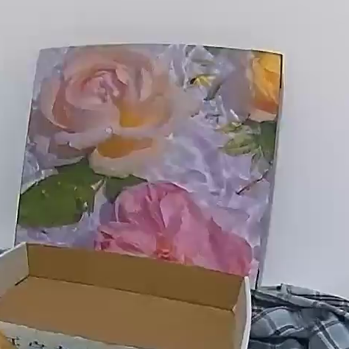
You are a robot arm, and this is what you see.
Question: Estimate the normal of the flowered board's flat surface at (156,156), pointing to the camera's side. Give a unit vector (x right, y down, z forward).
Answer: x=-0.21, y=-0.18, z=-0.96

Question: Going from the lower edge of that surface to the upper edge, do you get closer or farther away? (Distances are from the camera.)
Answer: farther away

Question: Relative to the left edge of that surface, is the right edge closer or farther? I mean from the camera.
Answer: closer

